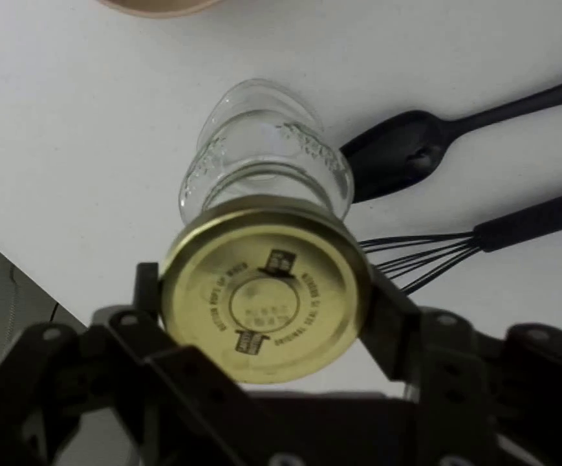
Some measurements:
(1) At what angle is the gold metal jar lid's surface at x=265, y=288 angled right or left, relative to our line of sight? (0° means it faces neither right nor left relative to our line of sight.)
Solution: right by 10°
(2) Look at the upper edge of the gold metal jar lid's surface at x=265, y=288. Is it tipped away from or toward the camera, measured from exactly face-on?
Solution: toward the camera
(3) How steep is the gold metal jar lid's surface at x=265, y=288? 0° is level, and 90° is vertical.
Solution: 9°
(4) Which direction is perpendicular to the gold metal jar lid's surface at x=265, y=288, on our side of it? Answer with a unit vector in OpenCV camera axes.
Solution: x=0.18, y=0.38, z=-0.91
